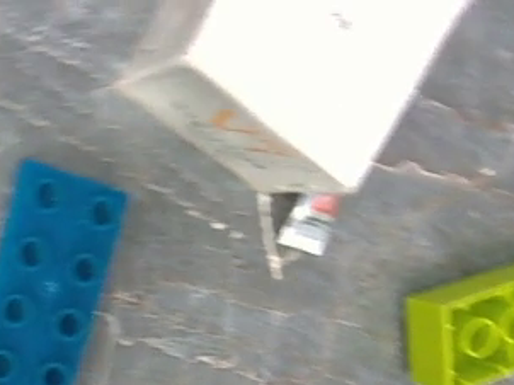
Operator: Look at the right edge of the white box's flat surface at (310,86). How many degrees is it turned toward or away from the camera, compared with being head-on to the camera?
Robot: 33 degrees away
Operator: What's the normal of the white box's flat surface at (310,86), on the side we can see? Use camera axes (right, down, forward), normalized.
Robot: [0.49, 0.02, -0.87]
